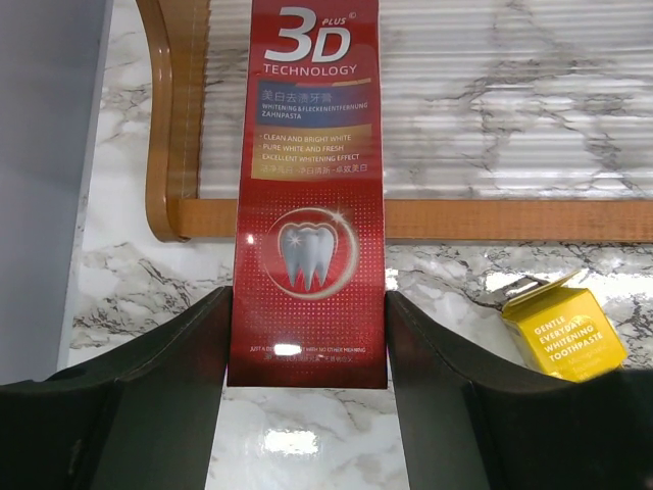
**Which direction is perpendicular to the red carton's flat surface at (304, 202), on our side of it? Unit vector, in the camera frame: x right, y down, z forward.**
(-0.01, -0.25, -0.97)

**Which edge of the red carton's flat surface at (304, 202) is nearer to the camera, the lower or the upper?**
The lower edge

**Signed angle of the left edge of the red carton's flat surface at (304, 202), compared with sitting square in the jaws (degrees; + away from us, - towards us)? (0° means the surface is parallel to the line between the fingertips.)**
0

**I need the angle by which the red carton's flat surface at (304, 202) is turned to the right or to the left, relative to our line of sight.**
4 degrees to the left

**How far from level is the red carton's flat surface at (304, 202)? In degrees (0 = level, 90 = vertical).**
9 degrees

